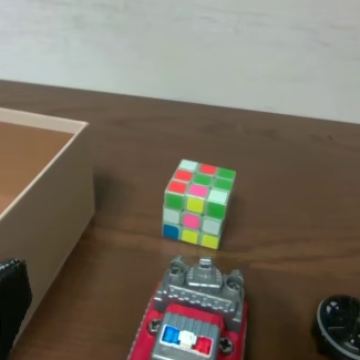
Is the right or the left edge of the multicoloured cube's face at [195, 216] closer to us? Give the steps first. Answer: Normal (right, down, forward): [-0.29, 0.55, -0.78]
Result: the right edge
